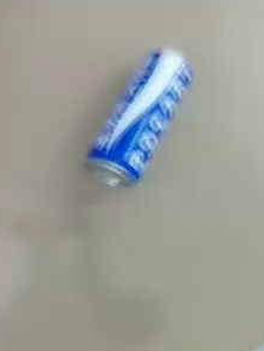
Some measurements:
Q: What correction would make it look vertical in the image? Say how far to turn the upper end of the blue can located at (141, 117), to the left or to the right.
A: turn it 28° to the left
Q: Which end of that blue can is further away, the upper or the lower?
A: the upper end
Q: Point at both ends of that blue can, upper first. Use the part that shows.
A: (177, 51) and (106, 184)
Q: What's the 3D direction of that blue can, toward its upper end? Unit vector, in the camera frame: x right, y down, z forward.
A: (0.42, -0.86, 0.30)
